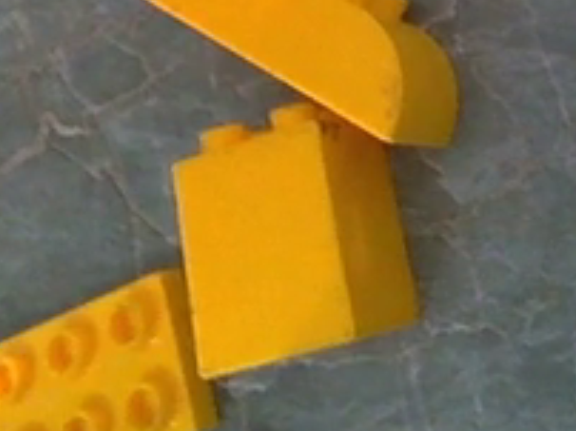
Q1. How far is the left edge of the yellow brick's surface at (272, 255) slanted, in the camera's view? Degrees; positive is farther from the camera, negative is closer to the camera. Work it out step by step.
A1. Normal (right, down, forward): x=-0.47, y=0.01, z=-0.88
Result: 29

